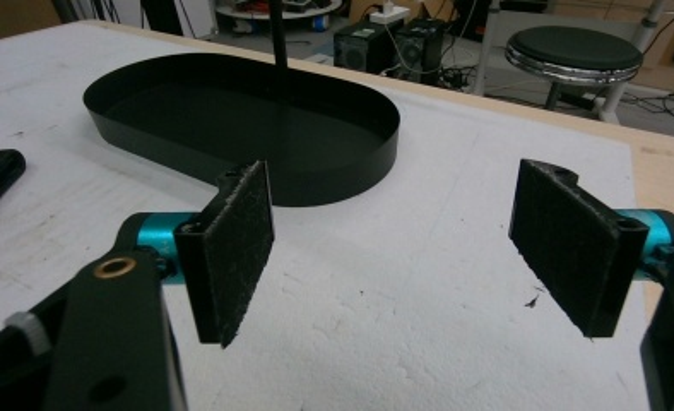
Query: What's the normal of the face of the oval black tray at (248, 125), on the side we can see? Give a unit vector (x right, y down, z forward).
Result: [-0.03, -0.75, -0.66]
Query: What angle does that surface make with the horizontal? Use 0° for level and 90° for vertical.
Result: 1°
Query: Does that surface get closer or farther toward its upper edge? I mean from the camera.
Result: farther
